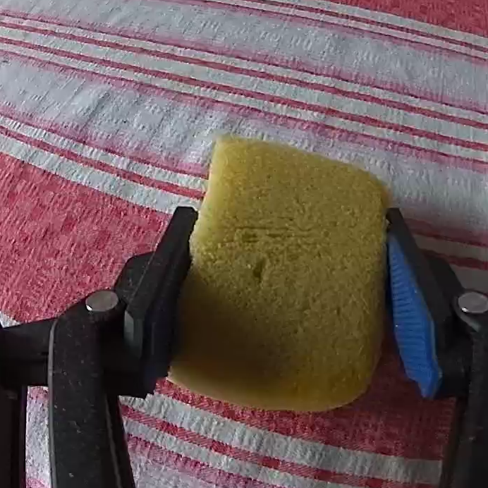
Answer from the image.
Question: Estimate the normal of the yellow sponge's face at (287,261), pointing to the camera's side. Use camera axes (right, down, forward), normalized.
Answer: [0.03, -0.37, -0.93]

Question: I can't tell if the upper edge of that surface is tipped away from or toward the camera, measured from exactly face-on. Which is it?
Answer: Away from the camera

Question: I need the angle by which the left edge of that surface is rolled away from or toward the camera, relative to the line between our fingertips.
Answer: 5° toward the camera

